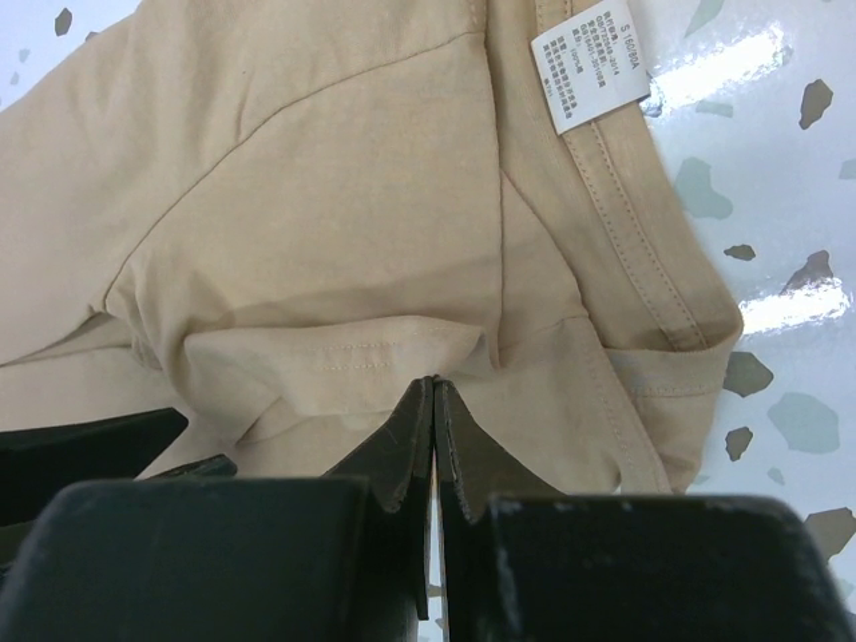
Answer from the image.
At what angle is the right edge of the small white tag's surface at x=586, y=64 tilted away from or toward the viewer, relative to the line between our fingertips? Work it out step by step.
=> Normal (right, down, forward): x=-0.36, y=0.25, z=-0.90
Line between the fingertips: x=1.00, y=0.00, z=-0.02
Result: toward by 20 deg
